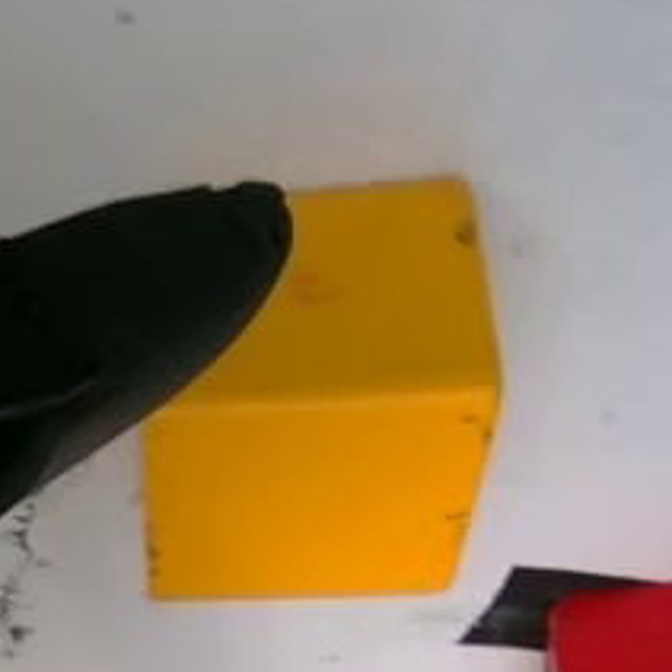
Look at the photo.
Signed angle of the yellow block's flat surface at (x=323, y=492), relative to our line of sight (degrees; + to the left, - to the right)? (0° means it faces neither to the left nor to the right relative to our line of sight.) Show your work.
Normal (right, down, forward): x=0.12, y=0.59, z=-0.80
Result: -8
